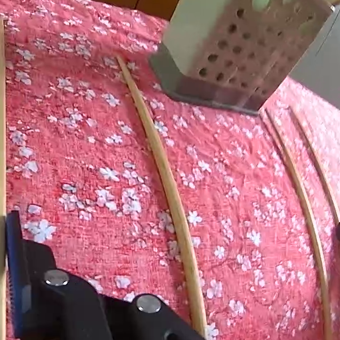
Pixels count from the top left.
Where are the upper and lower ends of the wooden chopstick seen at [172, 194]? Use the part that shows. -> [118, 55] and [200, 337]
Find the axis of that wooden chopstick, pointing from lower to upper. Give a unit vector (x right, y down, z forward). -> (-0.31, -0.84, 0.45)
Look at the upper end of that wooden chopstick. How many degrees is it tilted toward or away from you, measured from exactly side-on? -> 29 degrees away from me
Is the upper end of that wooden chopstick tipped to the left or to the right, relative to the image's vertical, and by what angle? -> 16 degrees to the left
